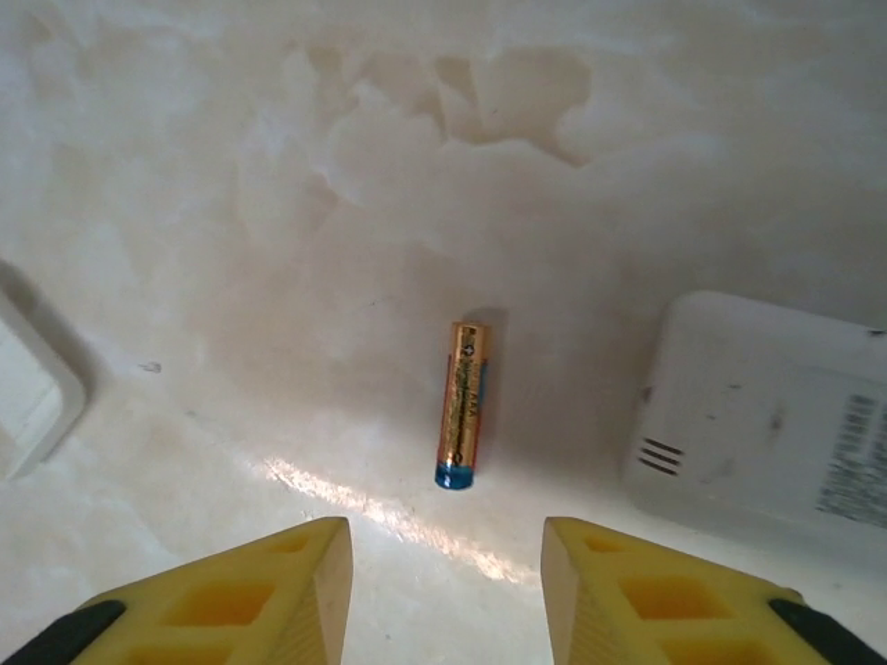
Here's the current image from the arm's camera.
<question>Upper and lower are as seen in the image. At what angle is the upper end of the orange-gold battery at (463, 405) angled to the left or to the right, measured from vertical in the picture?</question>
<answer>Right by 6°</answer>
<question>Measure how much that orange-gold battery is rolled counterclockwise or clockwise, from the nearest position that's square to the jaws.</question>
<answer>CW by 7°</answer>
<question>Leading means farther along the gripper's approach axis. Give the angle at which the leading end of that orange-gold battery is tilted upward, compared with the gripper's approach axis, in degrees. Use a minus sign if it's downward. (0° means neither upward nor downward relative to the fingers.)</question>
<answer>67</answer>
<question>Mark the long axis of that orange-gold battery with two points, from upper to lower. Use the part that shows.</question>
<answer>(472, 322) and (454, 490)</answer>
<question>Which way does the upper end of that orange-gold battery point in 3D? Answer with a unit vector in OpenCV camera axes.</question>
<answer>x=0.11, y=-0.99, z=-0.04</answer>
